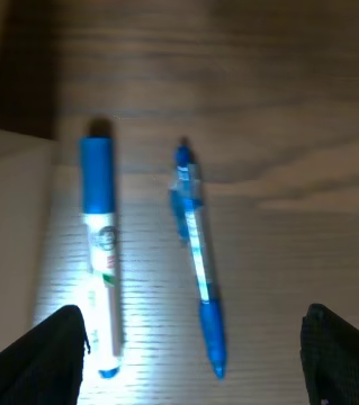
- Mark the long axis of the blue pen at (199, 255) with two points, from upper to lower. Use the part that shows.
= (176, 143) and (224, 377)
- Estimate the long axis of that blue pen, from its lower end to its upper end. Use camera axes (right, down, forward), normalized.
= x=-0.20, y=-0.95, z=-0.24
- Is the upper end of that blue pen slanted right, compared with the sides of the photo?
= Nope.
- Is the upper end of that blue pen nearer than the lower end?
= Yep.
